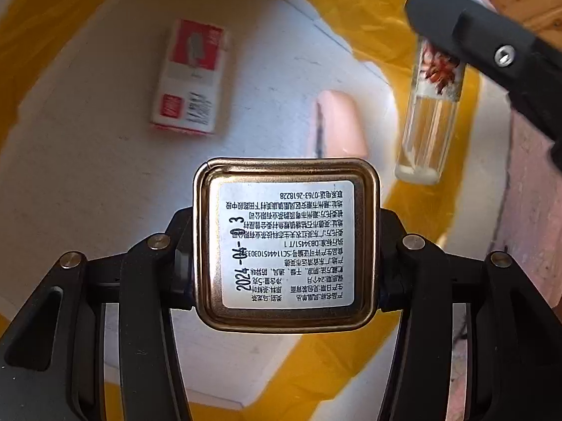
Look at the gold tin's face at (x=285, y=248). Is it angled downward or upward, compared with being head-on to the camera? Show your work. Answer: Normal (right, down, forward): x=0.04, y=0.09, z=-1.00
Result: down
